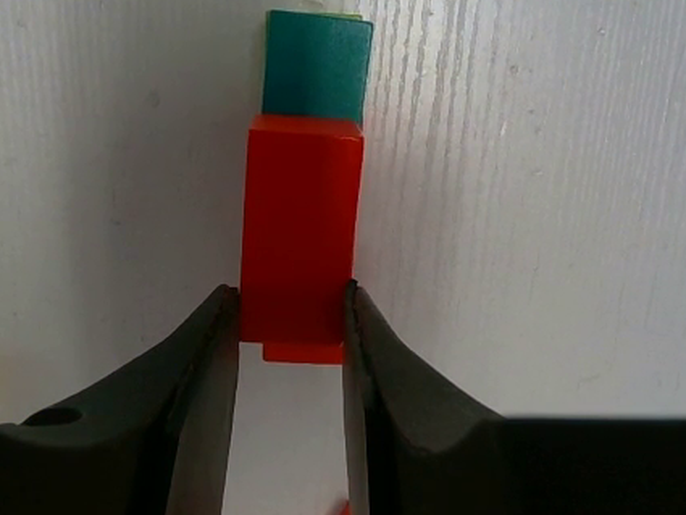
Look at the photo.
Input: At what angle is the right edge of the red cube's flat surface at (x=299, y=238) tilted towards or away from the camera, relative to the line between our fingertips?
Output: away by 1°
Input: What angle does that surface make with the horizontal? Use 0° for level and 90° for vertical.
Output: 1°
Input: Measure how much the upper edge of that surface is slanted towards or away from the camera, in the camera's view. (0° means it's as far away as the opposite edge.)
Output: towards by 18°
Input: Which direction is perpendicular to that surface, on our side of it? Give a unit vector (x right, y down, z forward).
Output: [0.05, 0.34, -0.94]
